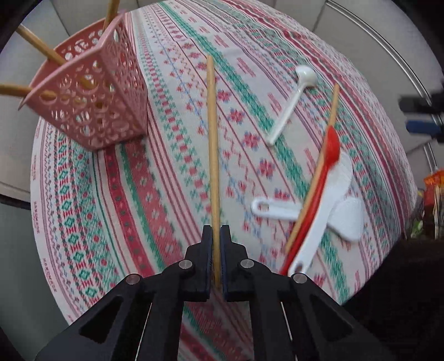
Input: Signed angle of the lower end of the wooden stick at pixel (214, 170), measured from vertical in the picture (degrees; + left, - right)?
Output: -2
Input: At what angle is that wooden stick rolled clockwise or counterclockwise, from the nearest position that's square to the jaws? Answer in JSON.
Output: {"direction": "counterclockwise", "degrees": 3}
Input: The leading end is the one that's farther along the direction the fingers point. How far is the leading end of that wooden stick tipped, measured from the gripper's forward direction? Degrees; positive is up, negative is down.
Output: 62
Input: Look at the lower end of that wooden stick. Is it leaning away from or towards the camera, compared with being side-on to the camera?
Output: towards
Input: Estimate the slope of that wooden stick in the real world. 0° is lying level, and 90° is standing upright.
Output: 1°
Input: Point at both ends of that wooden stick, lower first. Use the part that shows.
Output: (218, 287) and (210, 55)
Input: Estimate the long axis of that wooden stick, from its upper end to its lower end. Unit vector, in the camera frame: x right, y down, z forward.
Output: (0.04, 0.96, -0.27)
